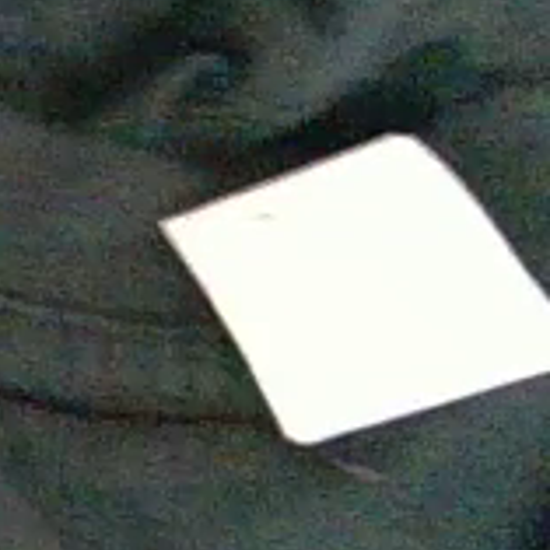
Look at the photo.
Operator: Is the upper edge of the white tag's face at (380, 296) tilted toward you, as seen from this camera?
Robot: no
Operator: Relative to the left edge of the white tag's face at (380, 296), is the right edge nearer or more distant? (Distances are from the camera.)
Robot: more distant
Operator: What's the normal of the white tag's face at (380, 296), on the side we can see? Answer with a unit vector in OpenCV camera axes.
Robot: (0.13, -0.25, -0.96)
